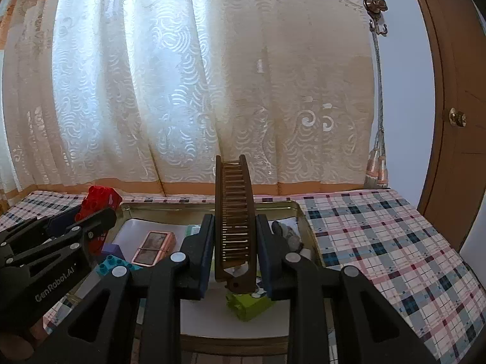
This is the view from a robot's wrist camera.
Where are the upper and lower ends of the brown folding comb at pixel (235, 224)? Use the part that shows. (232, 154) and (238, 294)
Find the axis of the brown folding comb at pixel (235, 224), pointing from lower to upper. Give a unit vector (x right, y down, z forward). x=-0.06, y=-0.80, z=0.59
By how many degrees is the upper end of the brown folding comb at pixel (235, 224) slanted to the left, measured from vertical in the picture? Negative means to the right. 2
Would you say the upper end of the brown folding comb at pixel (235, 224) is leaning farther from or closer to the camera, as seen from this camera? farther
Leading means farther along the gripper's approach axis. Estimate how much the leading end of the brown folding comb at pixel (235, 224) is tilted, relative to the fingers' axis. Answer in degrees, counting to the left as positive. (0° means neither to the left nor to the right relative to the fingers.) 2
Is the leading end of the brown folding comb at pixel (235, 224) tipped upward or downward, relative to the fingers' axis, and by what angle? 35° up
